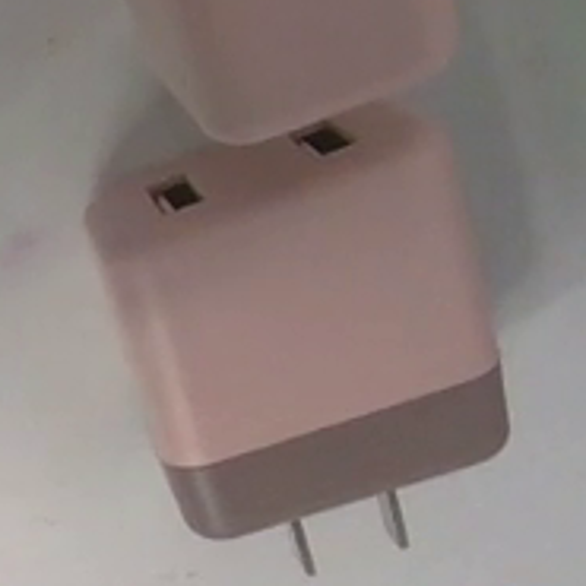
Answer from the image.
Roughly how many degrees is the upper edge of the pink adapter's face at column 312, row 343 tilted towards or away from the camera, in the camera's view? 23 degrees towards
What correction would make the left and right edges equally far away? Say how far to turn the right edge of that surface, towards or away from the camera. turn it 17 degrees towards the camera
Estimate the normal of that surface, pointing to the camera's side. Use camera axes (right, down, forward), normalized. [0.27, 0.34, -0.90]
